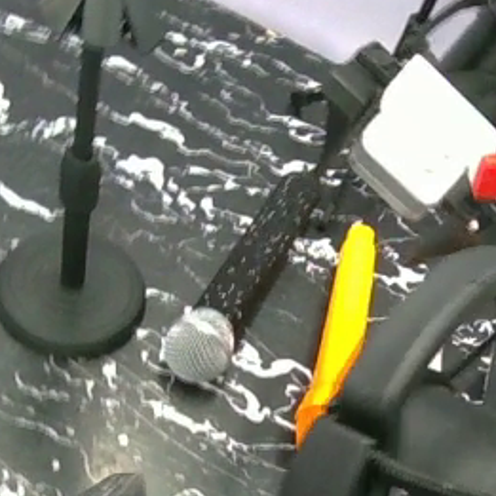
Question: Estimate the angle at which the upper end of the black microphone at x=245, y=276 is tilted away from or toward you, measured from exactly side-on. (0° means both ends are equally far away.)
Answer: Away by 47 deg

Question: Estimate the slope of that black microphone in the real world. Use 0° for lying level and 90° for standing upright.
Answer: 6 deg

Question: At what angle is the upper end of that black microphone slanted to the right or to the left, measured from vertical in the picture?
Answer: Right by 32 deg

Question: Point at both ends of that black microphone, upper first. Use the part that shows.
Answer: x=310, y=170 and x=181, y=380

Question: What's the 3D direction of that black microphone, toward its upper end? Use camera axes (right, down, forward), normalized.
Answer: (0.37, -0.57, 0.73)

